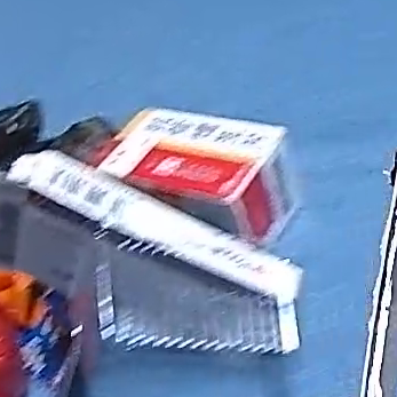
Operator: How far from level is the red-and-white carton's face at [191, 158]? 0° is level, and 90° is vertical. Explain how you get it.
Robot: Normal (right, down, forward): (-0.22, -0.74, -0.63)
Up: (-0.30, -0.73, -0.62)
Result: 4 degrees
